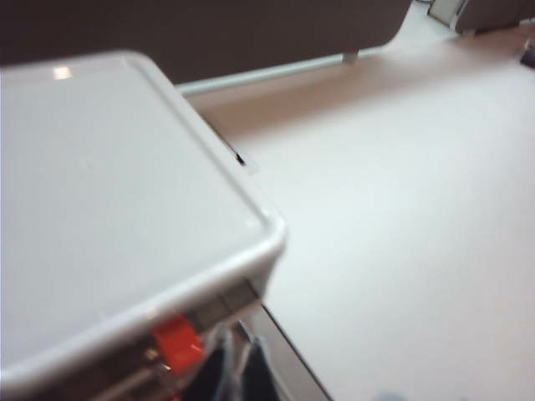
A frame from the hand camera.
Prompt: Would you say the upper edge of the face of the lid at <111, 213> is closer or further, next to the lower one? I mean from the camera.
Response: Further.

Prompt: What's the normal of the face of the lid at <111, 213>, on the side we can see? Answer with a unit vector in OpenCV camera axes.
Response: x=0.20, y=-0.65, z=-0.74

